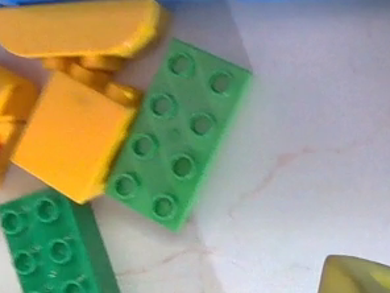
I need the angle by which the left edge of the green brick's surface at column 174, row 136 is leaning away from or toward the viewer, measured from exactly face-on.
Away by 13°

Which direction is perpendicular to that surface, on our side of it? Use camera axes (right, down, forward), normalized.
x=-0.18, y=0.07, z=-0.98

